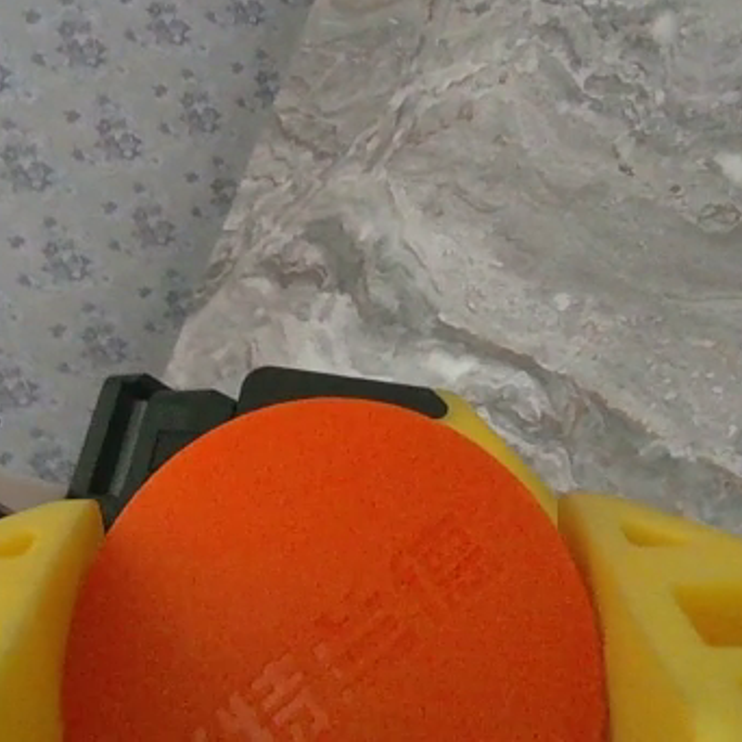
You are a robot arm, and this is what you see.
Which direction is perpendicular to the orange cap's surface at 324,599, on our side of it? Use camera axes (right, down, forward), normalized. [-0.02, -0.29, -0.96]
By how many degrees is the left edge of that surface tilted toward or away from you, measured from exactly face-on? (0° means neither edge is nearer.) 4 deg away
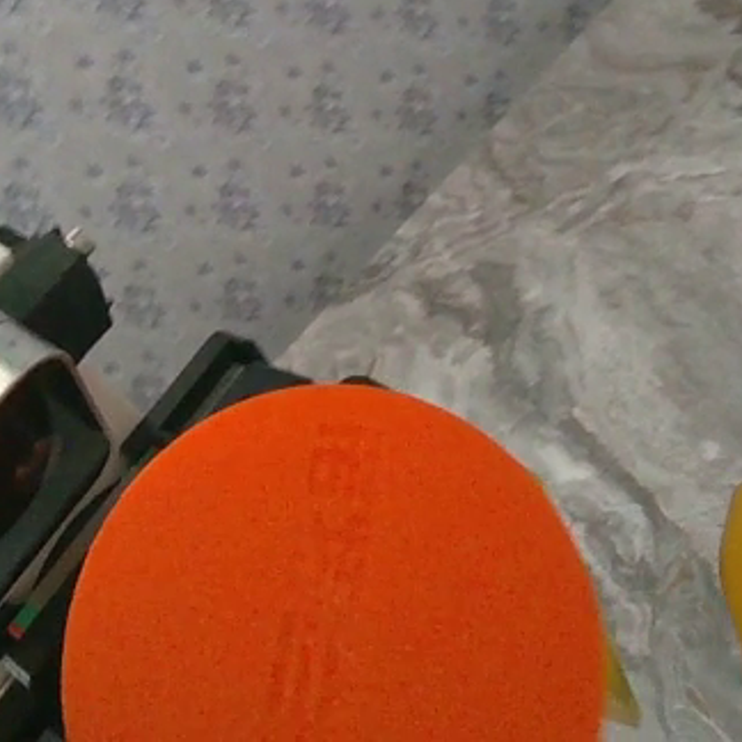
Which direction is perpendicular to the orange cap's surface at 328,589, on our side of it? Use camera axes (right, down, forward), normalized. [-0.04, -0.40, -0.91]
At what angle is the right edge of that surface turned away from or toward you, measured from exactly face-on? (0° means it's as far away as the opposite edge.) 5 deg toward
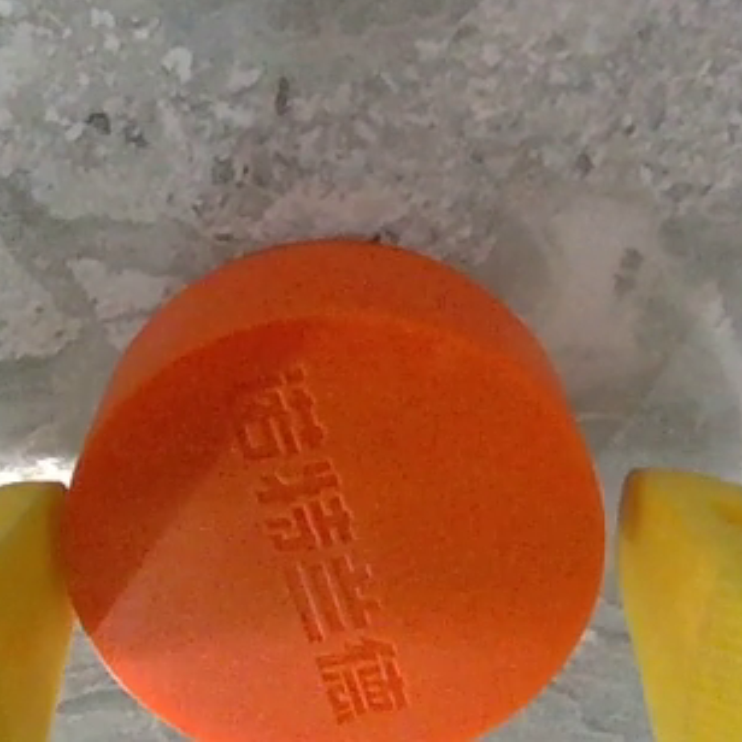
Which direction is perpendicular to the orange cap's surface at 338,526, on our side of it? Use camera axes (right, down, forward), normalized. [0.04, 0.48, -0.87]
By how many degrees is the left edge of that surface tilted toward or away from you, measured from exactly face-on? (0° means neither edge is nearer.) 1 deg toward
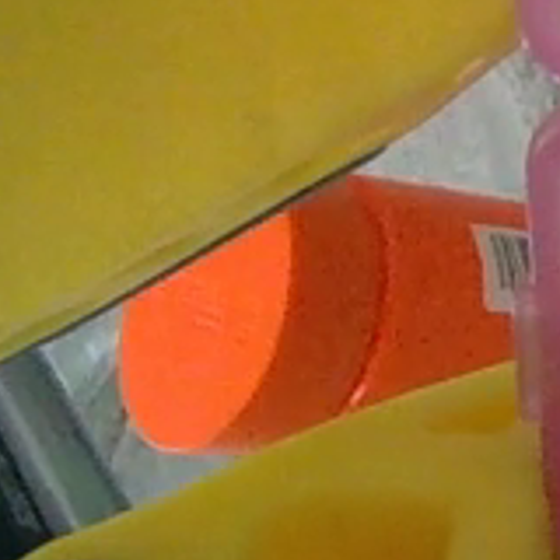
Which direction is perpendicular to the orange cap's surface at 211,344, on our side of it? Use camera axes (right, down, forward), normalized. [-0.81, -0.08, -0.59]
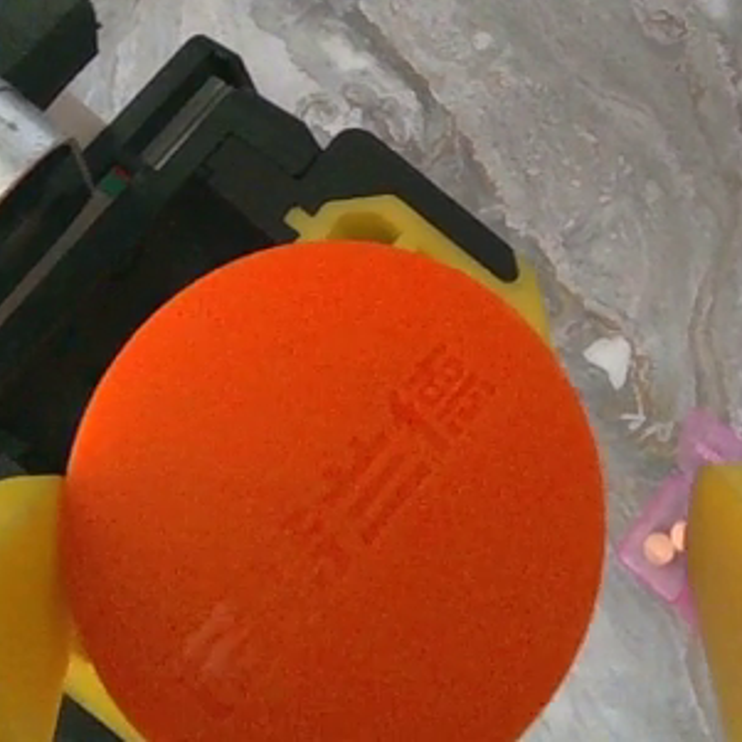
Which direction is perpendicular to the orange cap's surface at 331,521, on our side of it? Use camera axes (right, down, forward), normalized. [0.07, -0.10, -0.99]
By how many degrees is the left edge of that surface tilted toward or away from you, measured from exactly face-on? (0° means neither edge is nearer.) 2 deg toward
